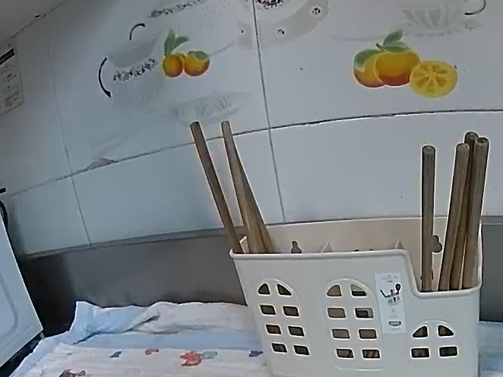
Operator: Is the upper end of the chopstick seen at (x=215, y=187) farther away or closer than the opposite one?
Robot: closer
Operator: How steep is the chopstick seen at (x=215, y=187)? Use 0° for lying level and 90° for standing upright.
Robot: 83°
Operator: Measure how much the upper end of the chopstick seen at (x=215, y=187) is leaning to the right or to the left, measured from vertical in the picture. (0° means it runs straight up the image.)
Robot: to the left by 19°
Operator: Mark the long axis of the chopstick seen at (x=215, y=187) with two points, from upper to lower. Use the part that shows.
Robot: (x=193, y=121) and (x=238, y=252)
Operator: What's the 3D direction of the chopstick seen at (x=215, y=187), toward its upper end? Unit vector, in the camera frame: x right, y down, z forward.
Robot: (-0.31, -0.91, -0.26)
